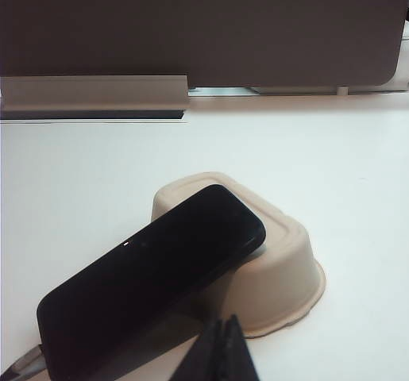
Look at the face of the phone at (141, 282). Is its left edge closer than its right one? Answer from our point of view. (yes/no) no
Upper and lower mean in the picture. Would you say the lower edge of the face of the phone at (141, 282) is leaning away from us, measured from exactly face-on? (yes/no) no
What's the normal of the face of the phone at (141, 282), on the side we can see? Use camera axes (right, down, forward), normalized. x=-0.32, y=-0.66, z=-0.68
